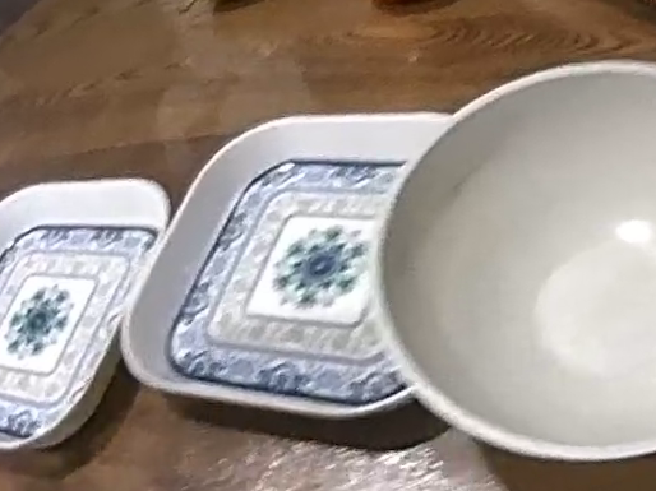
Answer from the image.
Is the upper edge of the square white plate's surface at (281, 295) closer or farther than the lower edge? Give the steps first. Normal (right, down, forward): [-0.33, -0.63, -0.70]
Result: farther
